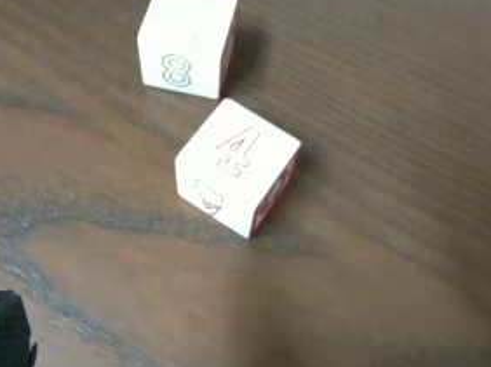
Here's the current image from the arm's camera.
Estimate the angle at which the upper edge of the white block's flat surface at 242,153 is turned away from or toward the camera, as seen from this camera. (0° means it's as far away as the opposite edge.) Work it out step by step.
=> Normal (right, down, forward): x=0.07, y=-0.39, z=-0.92
Result: Away by 26°
